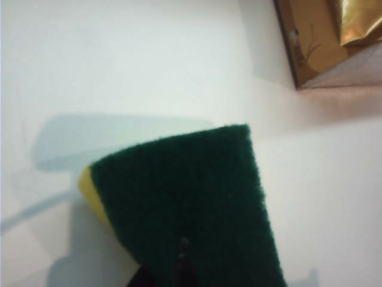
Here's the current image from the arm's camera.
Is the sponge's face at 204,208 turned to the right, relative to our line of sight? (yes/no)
Yes.
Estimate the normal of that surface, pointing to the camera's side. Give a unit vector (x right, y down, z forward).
x=0.25, y=-0.11, z=-0.96
